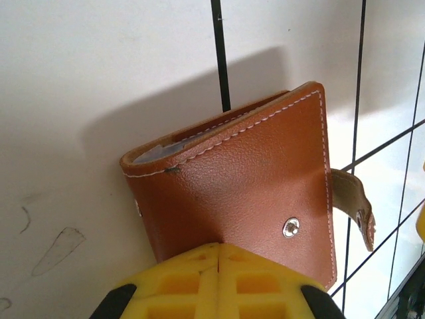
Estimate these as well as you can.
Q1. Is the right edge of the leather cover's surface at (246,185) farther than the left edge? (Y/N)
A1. Y

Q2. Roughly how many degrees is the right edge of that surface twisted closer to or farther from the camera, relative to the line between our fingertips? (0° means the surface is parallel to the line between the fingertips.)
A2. 30 deg farther

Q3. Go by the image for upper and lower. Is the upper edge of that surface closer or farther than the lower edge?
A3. closer

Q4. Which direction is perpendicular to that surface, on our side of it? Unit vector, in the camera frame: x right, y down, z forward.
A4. [0.50, 0.24, -0.83]

